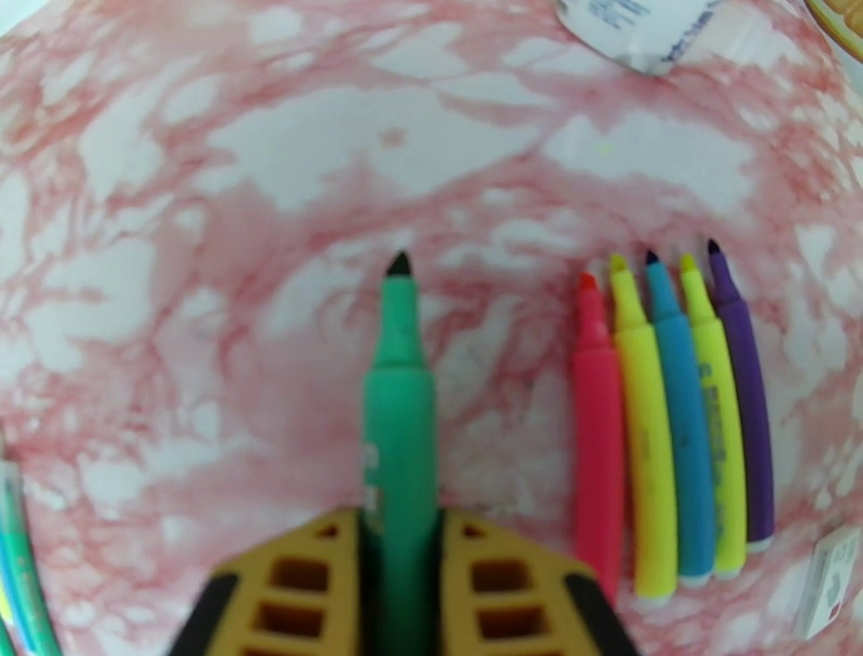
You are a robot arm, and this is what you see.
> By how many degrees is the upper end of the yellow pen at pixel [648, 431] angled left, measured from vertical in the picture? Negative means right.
6
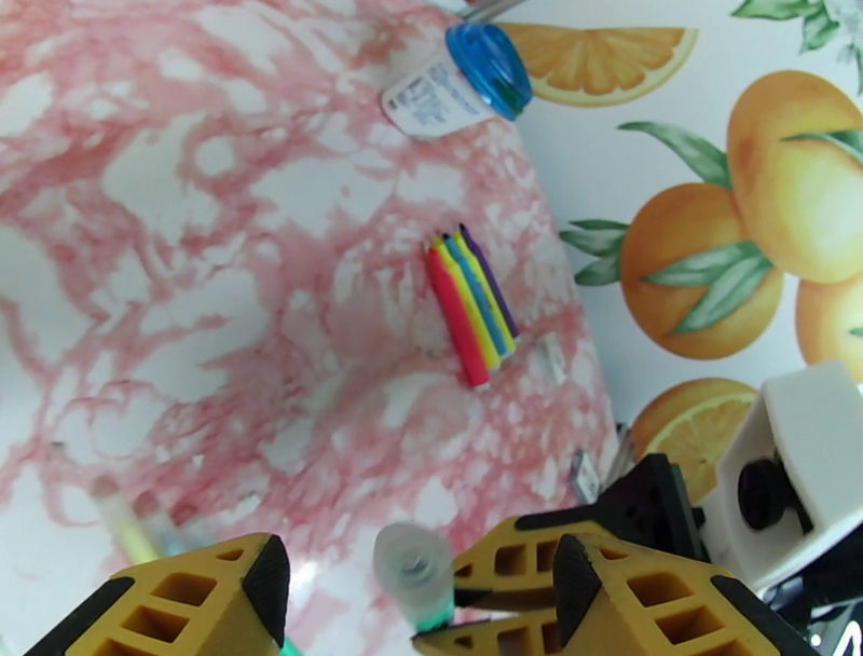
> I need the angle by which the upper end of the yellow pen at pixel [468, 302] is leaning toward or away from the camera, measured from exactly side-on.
Toward by 8°.
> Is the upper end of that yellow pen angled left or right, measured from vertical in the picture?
Left.
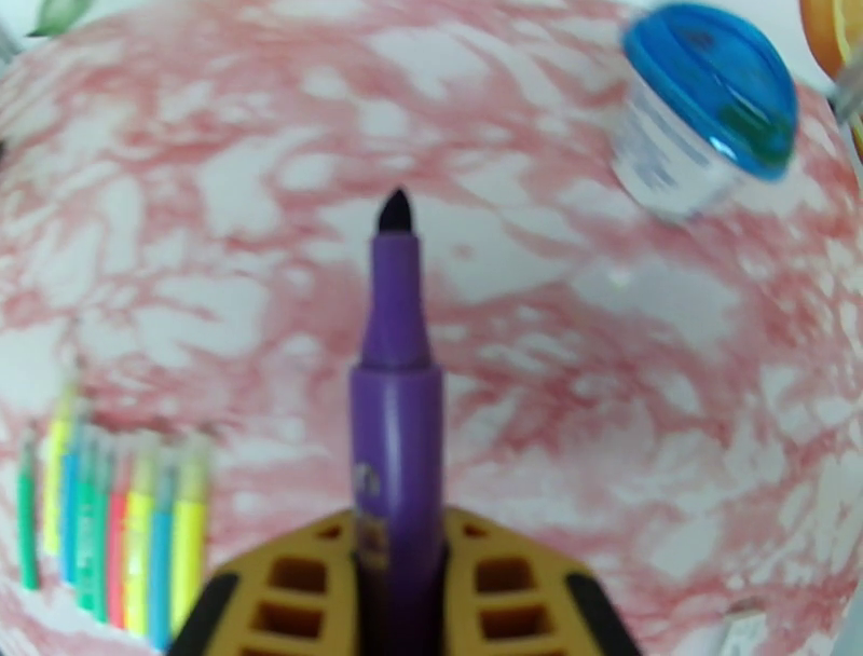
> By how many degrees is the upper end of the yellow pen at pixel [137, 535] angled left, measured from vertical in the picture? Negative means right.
-4
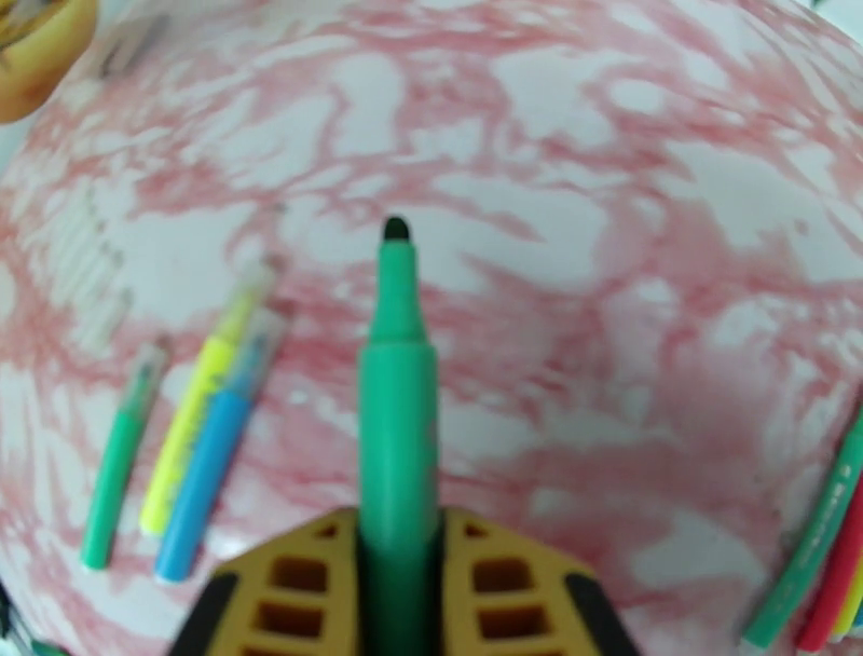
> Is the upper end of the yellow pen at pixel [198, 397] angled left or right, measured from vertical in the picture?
Right.
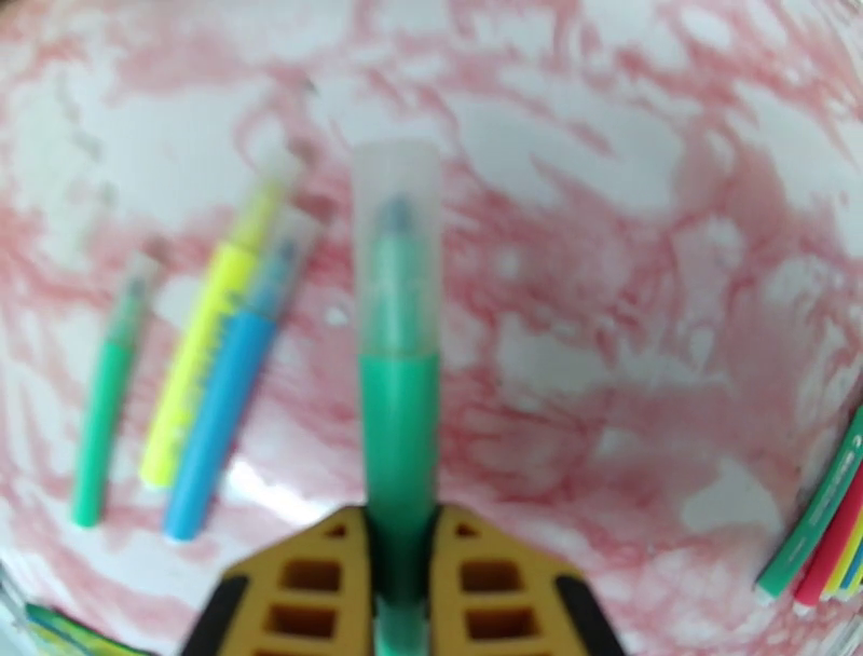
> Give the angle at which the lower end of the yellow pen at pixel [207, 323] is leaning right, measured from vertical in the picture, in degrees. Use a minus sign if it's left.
-22
